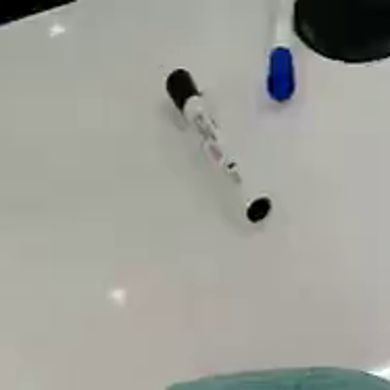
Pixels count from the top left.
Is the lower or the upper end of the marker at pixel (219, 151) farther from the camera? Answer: the upper end
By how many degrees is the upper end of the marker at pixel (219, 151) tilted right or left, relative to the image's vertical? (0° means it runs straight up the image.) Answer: 31 deg left
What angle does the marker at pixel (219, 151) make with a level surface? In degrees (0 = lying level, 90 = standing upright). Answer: 1 deg
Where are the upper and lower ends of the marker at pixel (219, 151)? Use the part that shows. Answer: (172, 73) and (260, 220)
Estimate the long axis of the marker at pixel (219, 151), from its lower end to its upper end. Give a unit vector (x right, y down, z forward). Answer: (-0.37, -0.59, 0.71)
